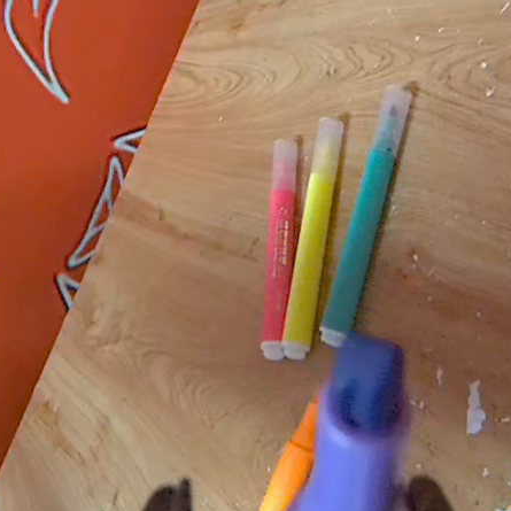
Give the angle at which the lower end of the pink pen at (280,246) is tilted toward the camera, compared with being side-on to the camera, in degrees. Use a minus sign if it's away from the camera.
31
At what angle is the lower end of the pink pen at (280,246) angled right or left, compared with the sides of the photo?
Left by 4 degrees.
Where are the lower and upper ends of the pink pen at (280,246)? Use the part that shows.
(272,359) and (288,139)
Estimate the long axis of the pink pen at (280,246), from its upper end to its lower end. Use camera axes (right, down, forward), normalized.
(-0.08, 0.86, -0.50)
